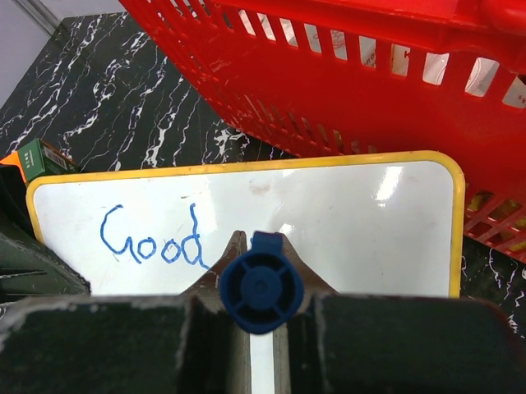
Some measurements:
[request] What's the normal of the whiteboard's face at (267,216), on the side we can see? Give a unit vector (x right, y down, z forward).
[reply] (-0.24, 0.22, -0.95)
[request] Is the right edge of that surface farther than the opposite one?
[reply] nope
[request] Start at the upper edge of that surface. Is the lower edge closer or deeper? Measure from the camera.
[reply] deeper
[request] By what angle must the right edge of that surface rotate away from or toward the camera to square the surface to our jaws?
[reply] turn it away from the camera by 13°
